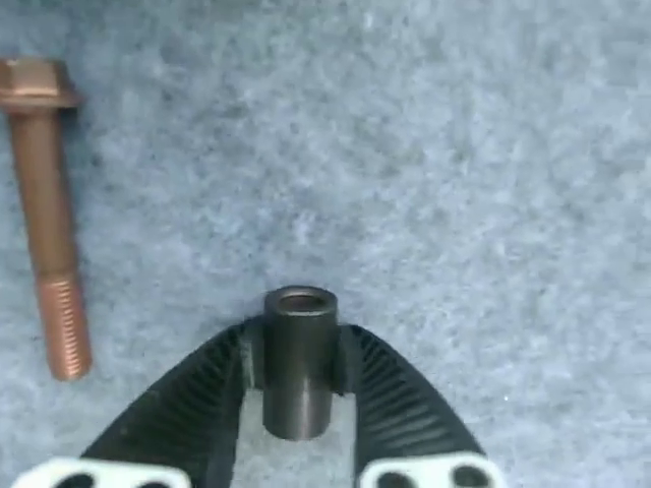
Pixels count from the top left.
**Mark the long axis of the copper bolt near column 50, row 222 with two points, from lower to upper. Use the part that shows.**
column 71, row 380 and column 29, row 57

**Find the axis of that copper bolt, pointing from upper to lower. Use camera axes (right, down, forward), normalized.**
[-0.07, 0.94, 0.34]

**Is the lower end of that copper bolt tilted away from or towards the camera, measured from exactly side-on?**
away

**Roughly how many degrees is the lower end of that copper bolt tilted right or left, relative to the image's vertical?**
right by 7 deg

